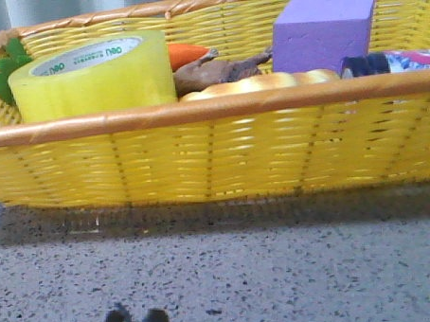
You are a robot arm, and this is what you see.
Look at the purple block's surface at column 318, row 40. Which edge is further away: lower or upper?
the lower edge
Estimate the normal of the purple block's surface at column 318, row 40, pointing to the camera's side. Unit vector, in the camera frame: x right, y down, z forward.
x=-0.31, y=0.43, z=-0.85
